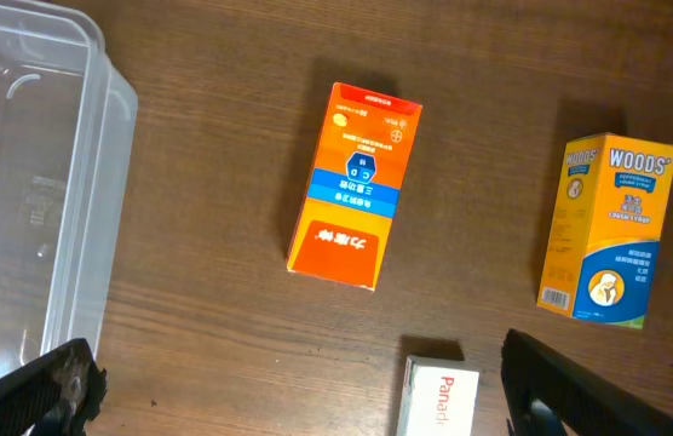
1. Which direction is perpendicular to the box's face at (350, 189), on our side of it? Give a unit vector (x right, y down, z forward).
x=0.16, y=0.01, z=-0.99
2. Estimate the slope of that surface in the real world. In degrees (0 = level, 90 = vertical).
0 degrees
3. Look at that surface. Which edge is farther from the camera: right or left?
The right edge
